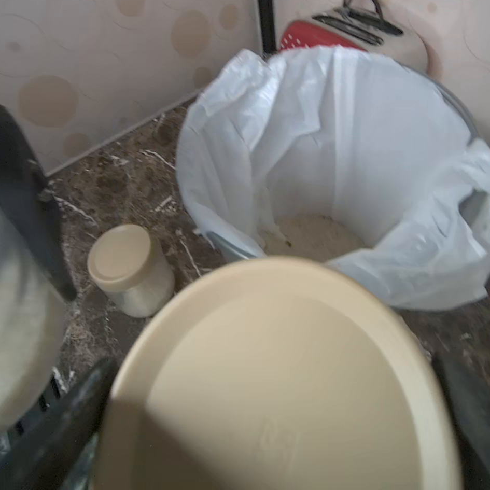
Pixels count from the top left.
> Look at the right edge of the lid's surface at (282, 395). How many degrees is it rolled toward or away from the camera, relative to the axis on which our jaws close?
5° toward the camera
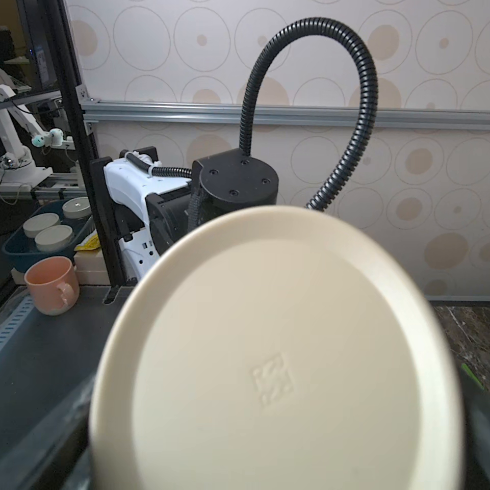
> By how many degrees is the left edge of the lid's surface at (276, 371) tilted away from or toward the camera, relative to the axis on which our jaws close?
4° away from the camera
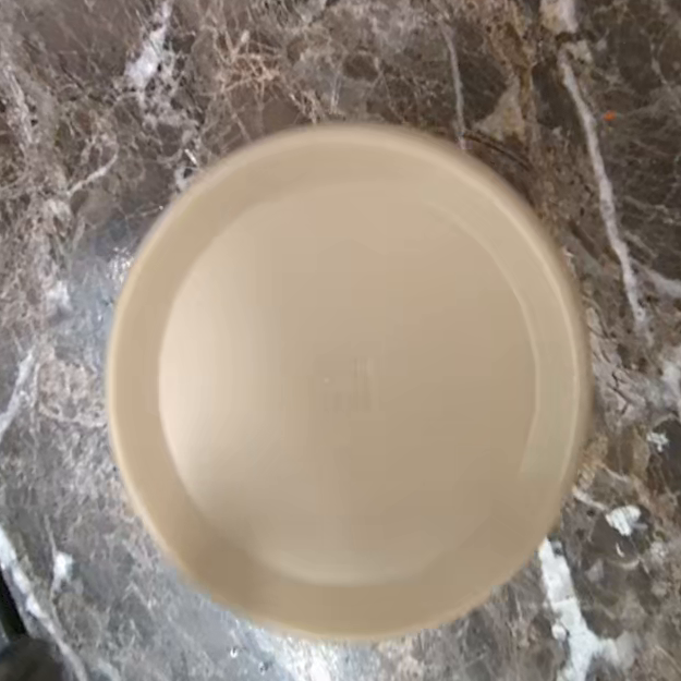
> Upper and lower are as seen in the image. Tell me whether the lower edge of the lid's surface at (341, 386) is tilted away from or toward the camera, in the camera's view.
away from the camera
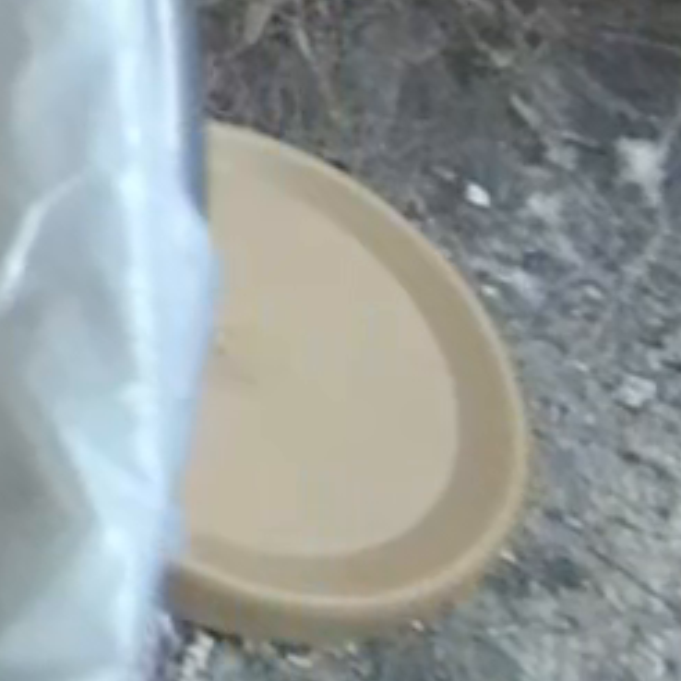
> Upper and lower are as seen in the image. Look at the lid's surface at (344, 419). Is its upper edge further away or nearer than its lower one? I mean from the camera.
further away
